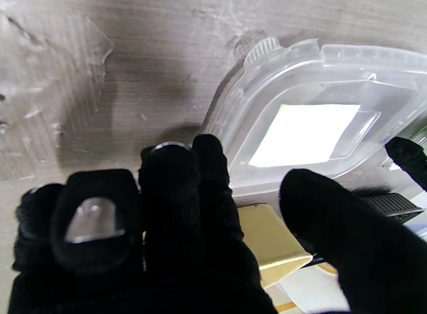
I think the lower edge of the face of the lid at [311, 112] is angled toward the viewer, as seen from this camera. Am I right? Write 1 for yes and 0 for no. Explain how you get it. Normal (right, down, forward): x=0.42, y=0.71, z=-0.57
Result: 0
